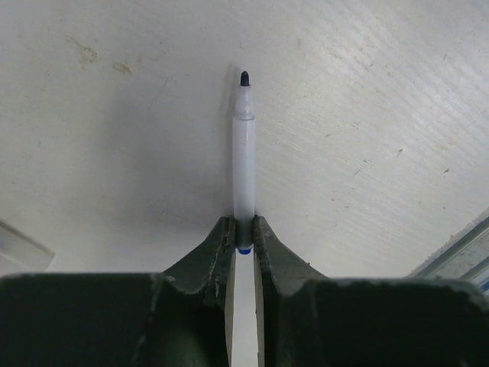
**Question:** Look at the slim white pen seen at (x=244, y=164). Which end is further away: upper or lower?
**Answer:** the lower end

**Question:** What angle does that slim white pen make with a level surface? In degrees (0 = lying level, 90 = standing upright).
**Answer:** 1 deg

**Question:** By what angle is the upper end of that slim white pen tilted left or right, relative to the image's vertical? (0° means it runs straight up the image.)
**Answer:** 0 deg

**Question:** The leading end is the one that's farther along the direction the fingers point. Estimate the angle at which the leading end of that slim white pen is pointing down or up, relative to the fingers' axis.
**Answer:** 71 deg up

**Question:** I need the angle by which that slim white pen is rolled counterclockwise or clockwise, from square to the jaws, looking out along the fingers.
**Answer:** 0 deg

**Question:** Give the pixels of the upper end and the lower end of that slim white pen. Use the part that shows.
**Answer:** (x=244, y=71) and (x=243, y=254)

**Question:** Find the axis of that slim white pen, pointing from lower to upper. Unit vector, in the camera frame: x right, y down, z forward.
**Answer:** x=0.00, y=-0.86, z=-0.51

